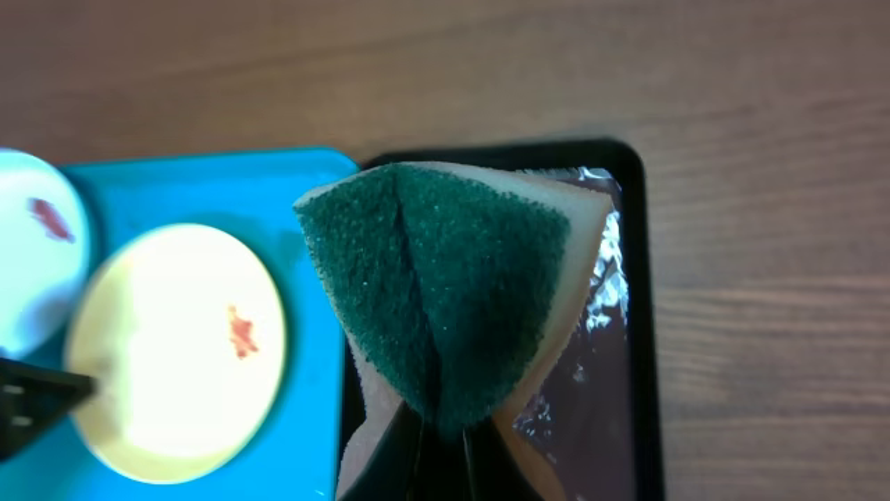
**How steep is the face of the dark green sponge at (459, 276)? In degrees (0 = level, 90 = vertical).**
7°

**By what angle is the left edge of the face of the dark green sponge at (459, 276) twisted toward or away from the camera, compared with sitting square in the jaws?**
7° away

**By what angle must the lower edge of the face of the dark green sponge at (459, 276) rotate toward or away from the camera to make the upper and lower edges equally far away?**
turn it 4° away from the camera

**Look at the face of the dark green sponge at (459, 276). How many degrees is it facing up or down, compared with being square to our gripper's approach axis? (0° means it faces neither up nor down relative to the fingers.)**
32° up

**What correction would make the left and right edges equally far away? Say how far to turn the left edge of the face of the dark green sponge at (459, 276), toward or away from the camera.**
turn it 5° toward the camera

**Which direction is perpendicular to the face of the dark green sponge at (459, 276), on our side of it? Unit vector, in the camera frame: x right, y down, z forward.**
[-0.11, -0.12, -0.99]

